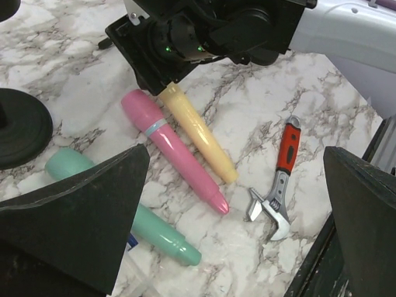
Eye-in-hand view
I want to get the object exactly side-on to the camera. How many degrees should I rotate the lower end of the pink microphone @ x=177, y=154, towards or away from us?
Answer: turn it 1° towards us
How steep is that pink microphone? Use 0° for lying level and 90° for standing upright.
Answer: 4°
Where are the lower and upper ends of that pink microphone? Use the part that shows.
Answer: x=227, y=212 and x=127, y=93
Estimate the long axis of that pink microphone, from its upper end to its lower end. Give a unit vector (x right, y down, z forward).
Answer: [0.64, 0.77, 0.04]
